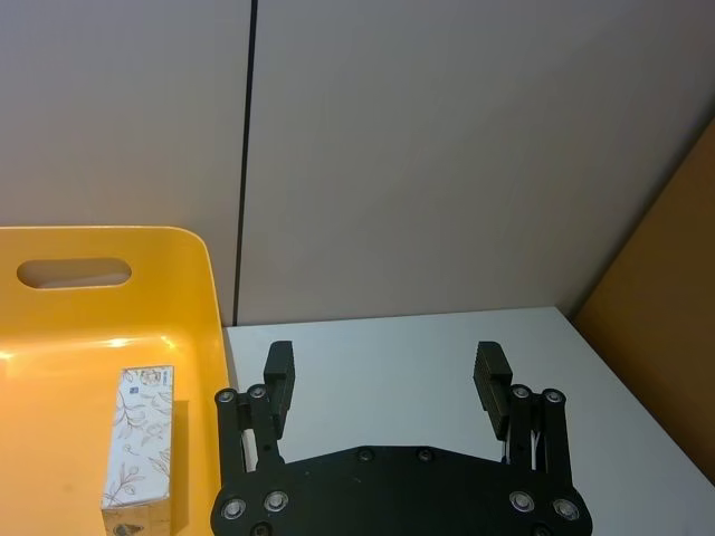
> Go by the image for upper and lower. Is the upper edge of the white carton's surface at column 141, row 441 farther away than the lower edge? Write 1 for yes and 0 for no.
1
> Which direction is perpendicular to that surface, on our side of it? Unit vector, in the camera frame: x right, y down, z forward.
[0.21, -0.78, -0.58]
